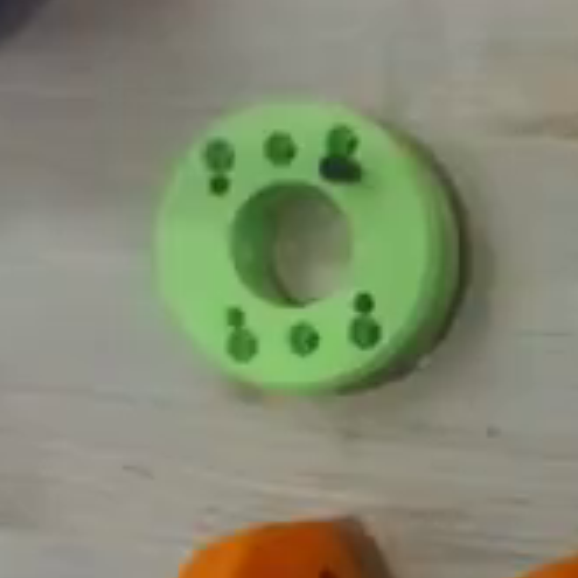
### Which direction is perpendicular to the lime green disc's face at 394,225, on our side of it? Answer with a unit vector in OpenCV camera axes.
[-0.48, -0.10, -0.87]

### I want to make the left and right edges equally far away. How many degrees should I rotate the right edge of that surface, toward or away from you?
Turn it 25° away from me

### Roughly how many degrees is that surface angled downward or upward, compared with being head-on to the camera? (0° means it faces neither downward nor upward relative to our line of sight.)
9° up

